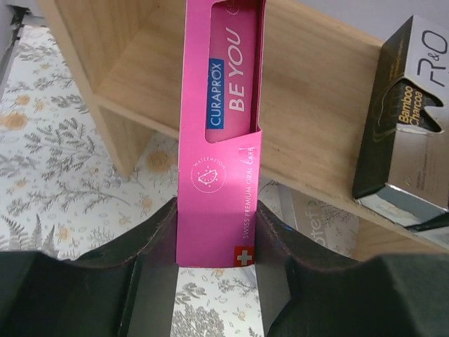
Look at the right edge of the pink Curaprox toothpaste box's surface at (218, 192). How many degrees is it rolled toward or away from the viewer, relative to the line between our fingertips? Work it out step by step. Normal (right, down, forward): (0.10, 0.03, -0.99)
Line between the fingertips: (1.00, 0.00, 0.02)
Result: 5 deg away
